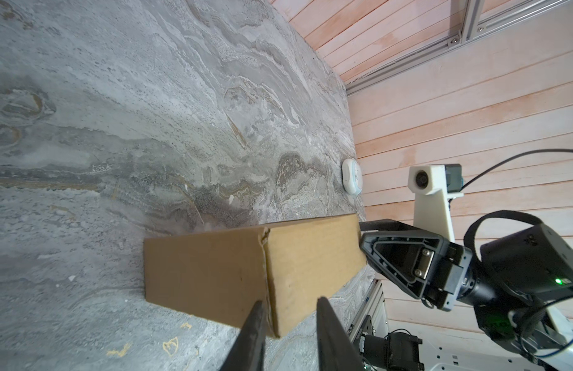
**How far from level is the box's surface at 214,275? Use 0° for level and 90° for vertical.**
90°

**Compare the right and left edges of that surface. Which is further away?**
the left edge

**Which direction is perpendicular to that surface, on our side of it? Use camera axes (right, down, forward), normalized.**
(-0.59, -0.02, -0.81)

